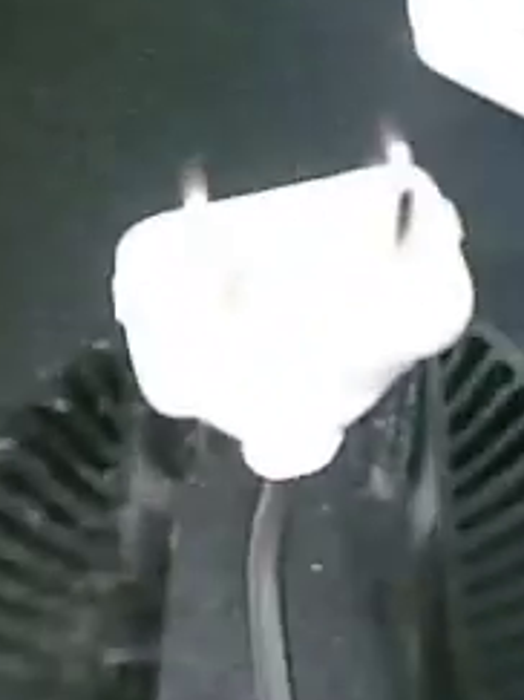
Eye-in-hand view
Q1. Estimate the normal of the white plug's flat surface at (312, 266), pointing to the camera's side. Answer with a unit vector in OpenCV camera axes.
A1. x=-0.05, y=-0.25, z=-0.97

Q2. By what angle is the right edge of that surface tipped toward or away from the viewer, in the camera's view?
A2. Toward the viewer by 1°.

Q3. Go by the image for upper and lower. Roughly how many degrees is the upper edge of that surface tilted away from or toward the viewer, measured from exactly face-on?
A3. Away from the viewer by 18°.

